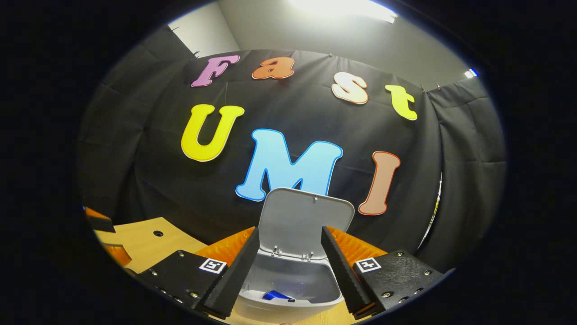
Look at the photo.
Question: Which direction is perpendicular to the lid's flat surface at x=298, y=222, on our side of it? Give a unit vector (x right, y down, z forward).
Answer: x=-0.07, y=0.05, z=-1.00

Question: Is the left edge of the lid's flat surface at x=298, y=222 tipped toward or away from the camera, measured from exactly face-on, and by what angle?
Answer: 0 degrees

